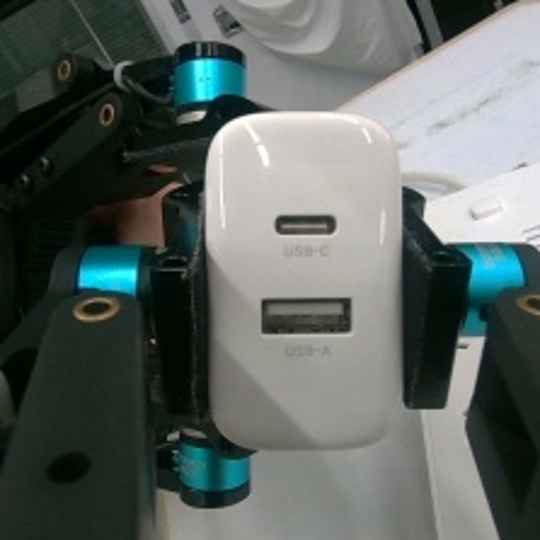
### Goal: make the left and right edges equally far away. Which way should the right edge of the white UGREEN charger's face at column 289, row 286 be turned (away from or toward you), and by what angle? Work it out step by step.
Normal (right, down, forward): [0.07, 0.08, -0.99]
Result: turn it toward me by 6°

